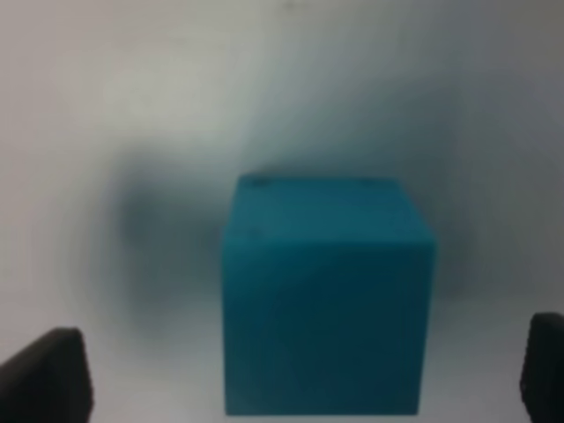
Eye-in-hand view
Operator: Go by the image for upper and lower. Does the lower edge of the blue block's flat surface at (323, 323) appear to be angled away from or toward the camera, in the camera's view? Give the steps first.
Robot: Normal (right, down, forward): x=0.05, y=0.26, z=-0.96
Result: Away from the camera.
